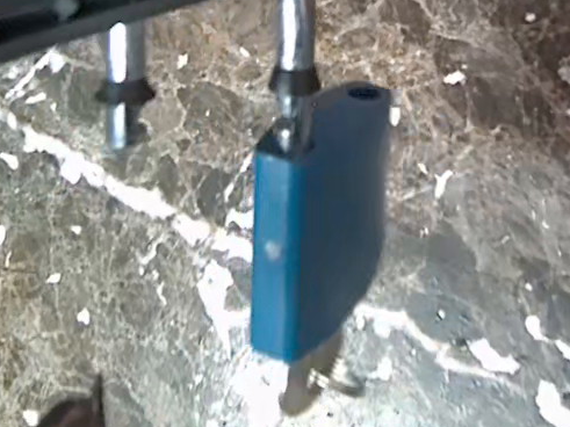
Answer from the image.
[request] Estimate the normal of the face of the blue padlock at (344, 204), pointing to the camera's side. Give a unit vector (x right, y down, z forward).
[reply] (0.84, 0.20, -0.51)
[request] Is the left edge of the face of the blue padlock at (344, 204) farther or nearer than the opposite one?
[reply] Nearer.
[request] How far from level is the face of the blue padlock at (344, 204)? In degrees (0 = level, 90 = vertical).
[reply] 88 deg.
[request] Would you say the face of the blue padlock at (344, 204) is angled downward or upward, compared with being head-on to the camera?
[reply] Down.
